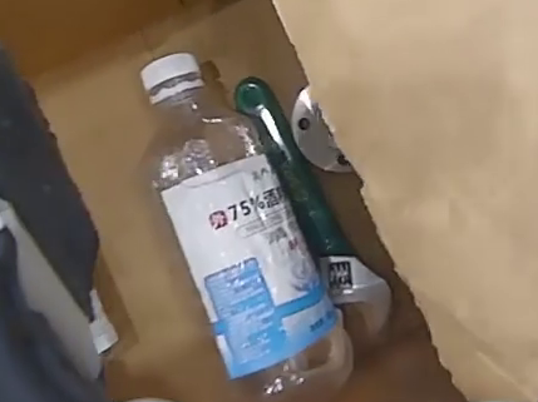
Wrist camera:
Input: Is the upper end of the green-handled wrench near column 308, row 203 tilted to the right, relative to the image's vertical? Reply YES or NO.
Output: NO
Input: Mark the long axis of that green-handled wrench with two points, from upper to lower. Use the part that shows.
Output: column 246, row 78 and column 376, row 337
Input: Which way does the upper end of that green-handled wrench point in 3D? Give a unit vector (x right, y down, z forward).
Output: (-0.45, -0.89, 0.01)
